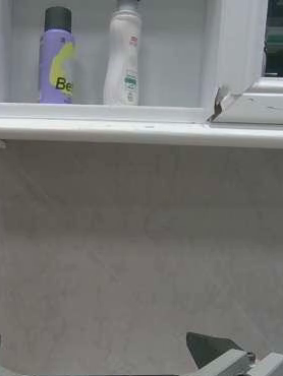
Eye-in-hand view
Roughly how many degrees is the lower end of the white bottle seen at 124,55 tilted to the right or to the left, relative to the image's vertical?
To the left by 4°.

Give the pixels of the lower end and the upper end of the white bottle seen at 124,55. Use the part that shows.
120,104 and 128,0

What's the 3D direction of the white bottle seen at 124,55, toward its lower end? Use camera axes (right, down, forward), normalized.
x=-0.08, y=1.00, z=0.01

